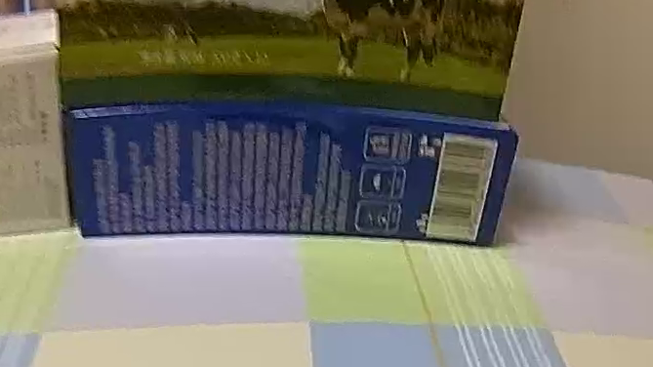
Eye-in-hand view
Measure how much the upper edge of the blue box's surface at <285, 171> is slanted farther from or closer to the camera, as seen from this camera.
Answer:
Closer by 21 deg.
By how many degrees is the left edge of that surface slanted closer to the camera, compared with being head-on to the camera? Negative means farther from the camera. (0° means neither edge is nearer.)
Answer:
4
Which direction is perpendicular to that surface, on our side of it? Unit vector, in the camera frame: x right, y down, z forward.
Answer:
(0.11, 0.38, -0.92)
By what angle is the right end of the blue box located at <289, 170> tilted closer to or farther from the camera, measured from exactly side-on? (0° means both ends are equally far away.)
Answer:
Farther by 5 deg.
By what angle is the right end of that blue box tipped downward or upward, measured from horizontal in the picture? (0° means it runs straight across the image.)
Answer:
Down by 1 deg.
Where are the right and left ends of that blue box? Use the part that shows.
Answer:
<513, 187> and <65, 177>
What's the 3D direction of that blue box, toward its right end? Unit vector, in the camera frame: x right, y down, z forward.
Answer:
(0.99, 0.04, 0.13)
